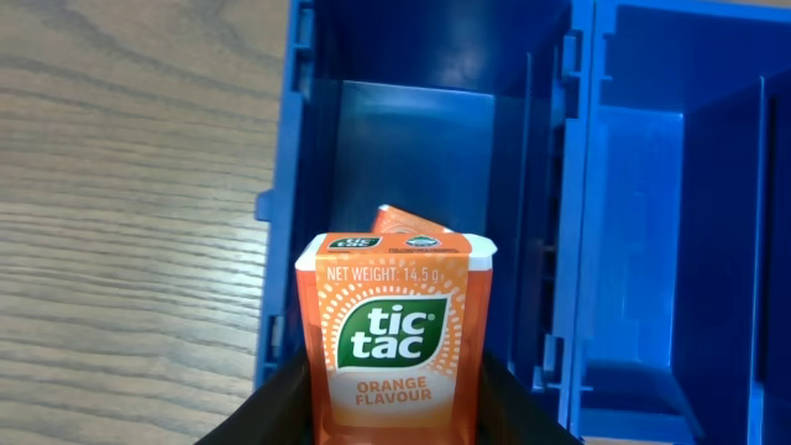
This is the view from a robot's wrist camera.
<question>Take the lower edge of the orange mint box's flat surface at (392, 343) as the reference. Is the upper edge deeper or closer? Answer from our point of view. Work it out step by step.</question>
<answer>Normal (right, down, forward): [-0.01, 0.21, -0.98]
Result: Closer.</answer>
